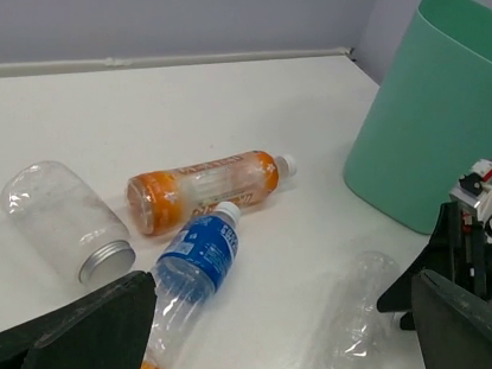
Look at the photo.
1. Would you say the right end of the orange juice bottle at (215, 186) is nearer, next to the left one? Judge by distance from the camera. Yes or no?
no
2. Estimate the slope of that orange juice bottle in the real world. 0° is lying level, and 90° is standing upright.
0 degrees
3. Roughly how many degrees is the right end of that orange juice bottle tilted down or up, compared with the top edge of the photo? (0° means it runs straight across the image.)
16 degrees up
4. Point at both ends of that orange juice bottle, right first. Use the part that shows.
(295, 164) and (130, 210)
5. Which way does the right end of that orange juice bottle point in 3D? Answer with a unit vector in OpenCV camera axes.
(0.79, -0.23, 0.56)
